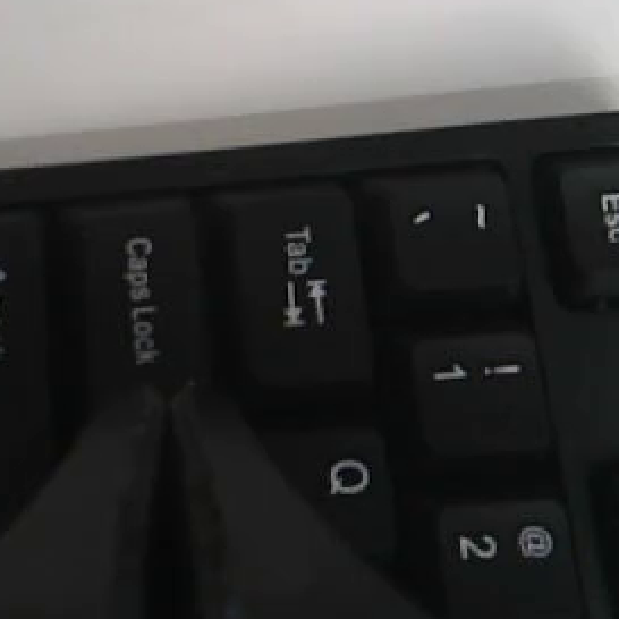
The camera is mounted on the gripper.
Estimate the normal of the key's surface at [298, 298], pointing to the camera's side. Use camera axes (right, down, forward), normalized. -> [0.11, -0.22, -0.97]
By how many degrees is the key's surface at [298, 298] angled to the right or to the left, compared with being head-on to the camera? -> Right by 6 degrees.
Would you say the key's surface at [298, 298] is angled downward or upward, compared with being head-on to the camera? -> Up.
